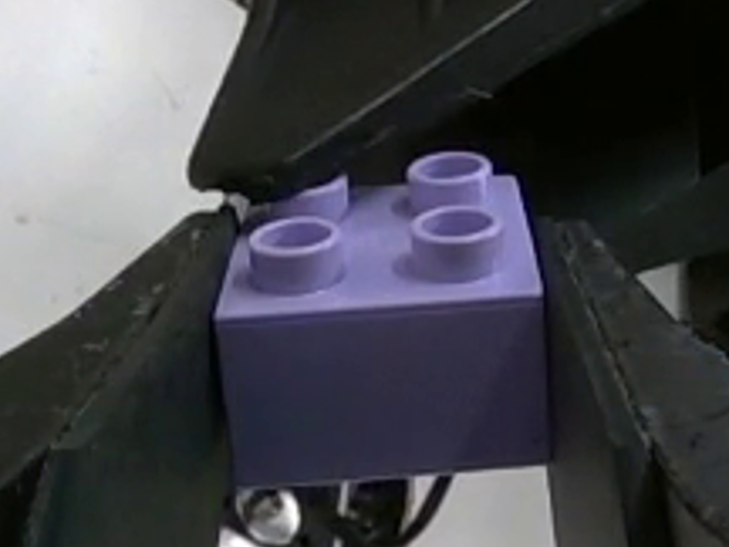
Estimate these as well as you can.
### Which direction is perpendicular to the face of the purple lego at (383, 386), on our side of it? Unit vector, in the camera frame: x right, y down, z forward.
(-0.02, 0.48, -0.88)

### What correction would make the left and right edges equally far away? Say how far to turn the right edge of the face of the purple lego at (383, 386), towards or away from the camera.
0 deg

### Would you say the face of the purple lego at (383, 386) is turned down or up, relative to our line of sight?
down

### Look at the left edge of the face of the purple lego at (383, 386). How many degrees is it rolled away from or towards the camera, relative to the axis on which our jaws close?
2 deg towards the camera

